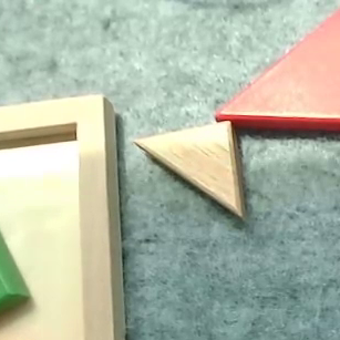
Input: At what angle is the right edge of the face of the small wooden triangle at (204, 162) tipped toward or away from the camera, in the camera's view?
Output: toward the camera by 21°
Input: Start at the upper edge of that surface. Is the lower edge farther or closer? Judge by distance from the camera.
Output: closer
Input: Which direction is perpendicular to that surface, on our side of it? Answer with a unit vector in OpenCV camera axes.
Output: x=-0.39, y=-0.35, z=-0.85
